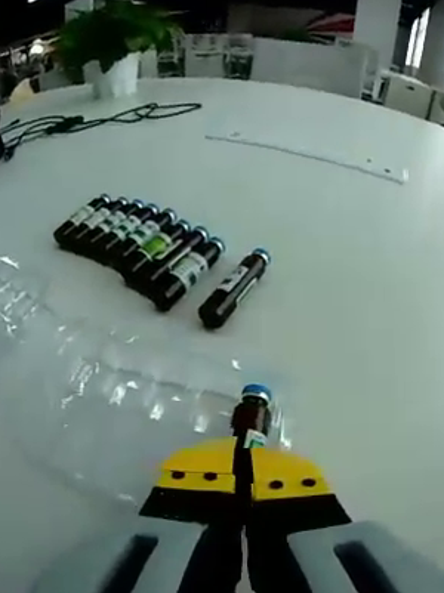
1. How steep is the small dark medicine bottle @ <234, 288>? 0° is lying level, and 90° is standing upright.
3 degrees.
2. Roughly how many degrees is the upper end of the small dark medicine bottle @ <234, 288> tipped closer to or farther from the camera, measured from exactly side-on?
34 degrees farther.
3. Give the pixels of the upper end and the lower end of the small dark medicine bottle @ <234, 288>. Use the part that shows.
<266, 251> and <203, 325>
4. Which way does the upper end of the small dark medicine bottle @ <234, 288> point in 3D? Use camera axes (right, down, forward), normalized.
x=0.57, y=-0.65, z=0.51
